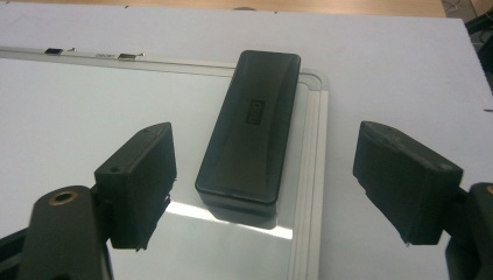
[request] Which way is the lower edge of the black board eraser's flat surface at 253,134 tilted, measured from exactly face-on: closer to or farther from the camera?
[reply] Closer.
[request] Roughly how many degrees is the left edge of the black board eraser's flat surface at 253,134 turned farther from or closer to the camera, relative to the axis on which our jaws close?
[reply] Farther by 4°.
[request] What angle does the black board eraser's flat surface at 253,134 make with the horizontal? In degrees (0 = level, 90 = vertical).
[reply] 2°.
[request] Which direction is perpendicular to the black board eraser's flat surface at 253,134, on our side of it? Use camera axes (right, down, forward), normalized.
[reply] (-0.07, -0.52, -0.85)
